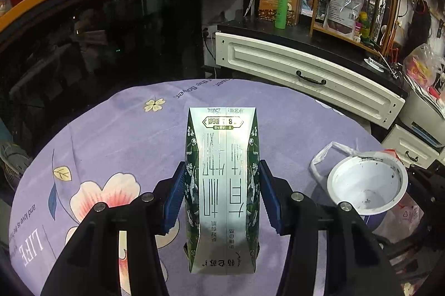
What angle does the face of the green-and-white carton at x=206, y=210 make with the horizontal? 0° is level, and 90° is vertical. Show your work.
Normal (right, down, forward): (0.01, -0.12, -0.99)
Up: (0.01, -0.59, -0.81)
Result: 29 degrees.
